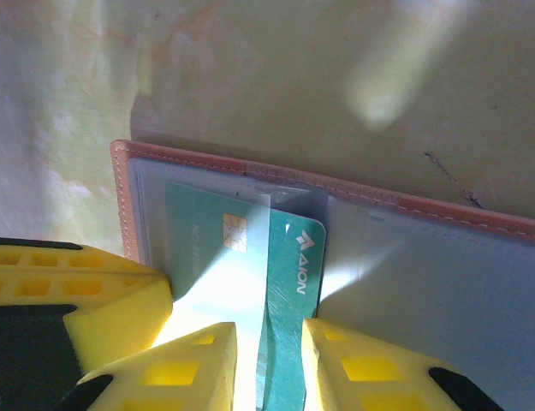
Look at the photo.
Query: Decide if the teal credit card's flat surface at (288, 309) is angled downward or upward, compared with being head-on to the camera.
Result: down
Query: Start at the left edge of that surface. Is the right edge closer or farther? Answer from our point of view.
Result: closer
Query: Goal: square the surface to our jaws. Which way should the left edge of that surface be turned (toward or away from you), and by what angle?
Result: turn it toward me by 27 deg
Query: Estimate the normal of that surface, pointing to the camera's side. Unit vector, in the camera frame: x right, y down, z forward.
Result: [-0.44, 0.31, -0.84]
